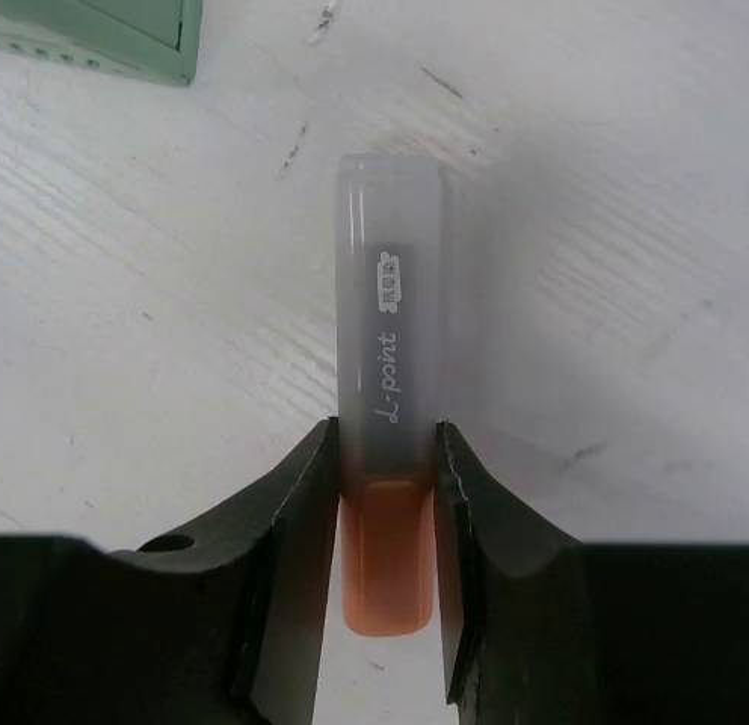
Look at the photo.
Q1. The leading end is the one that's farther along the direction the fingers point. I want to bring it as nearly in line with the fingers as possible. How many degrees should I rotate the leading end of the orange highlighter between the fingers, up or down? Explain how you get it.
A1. Ends: upper 384,154; lower 390,635
Axis, lower to upper (right, down, forward): (-0.02, -0.98, -0.19)
Fingers: (0.05, -0.77, 0.64)
Result: Turn it down by 51 degrees

